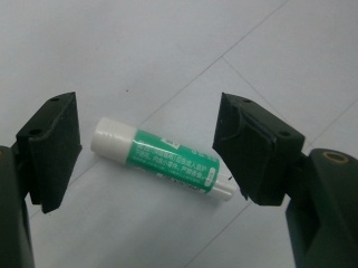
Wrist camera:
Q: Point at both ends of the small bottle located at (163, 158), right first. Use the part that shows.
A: (237, 186) and (94, 132)
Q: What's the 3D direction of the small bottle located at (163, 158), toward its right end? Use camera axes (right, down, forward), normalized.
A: x=0.93, y=0.35, z=0.11
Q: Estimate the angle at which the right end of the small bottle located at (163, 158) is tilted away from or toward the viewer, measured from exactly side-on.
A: 5 deg away from the viewer
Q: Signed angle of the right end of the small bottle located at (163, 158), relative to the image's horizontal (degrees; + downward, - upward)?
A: 21
